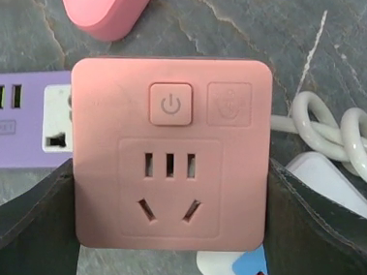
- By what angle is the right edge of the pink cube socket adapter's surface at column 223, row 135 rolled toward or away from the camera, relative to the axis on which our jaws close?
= 0°
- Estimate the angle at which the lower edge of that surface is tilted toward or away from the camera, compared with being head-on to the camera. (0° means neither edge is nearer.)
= away by 1°
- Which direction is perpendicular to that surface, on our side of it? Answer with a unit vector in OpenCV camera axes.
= [0.01, 0.03, -1.00]
